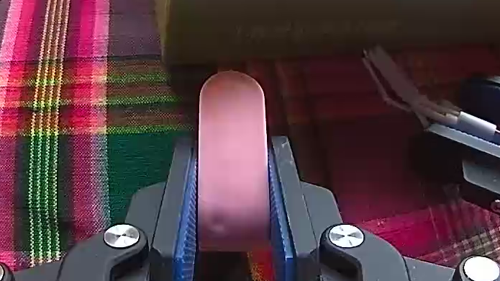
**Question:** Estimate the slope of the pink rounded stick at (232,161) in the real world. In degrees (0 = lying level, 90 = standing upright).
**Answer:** 6°.

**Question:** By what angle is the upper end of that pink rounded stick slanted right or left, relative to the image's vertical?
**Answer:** 0°.

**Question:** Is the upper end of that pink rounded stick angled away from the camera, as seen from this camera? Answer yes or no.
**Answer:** Yes.

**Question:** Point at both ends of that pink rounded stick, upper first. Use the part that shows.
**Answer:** (233,71) and (232,251)

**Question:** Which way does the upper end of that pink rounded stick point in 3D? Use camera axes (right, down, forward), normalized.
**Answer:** x=-0.01, y=-0.95, z=0.32

